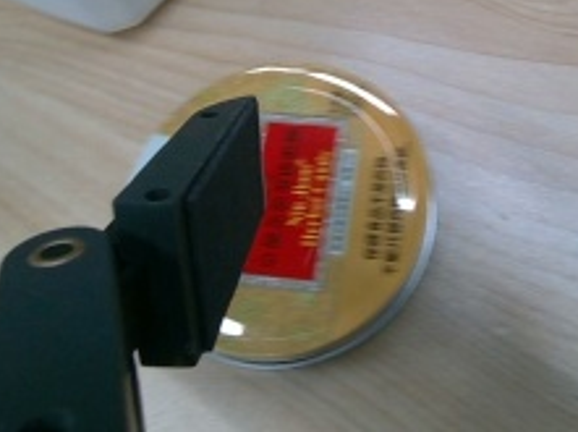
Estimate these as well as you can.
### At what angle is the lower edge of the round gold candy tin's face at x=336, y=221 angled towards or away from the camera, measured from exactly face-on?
18° towards

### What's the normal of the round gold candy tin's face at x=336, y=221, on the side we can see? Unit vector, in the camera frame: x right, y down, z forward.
x=-0.20, y=-0.32, z=-0.93

